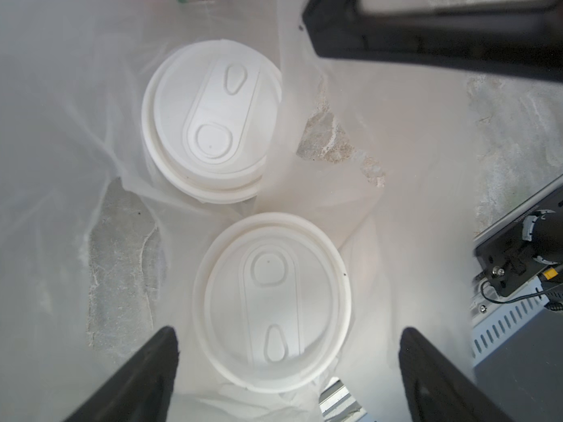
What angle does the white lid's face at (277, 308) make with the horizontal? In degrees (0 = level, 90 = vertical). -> 12 degrees.
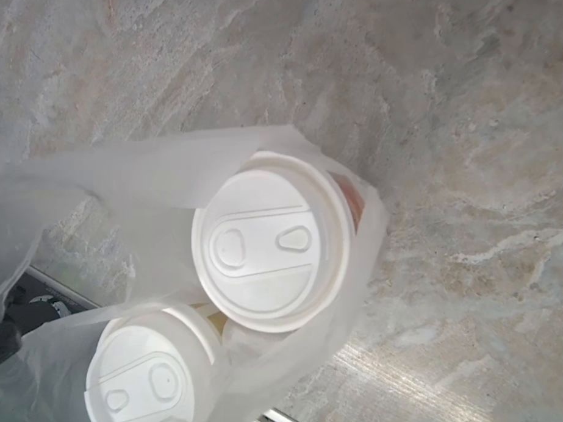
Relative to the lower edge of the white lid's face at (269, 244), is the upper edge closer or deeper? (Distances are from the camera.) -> Closer.
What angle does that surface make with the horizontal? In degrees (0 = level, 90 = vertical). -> 3 degrees.
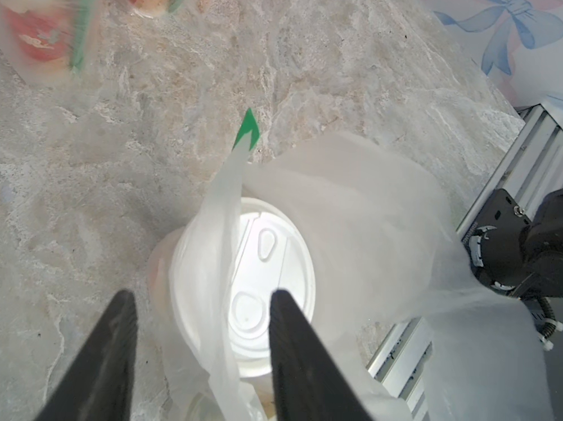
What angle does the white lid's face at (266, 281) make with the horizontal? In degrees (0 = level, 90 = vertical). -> 6 degrees.
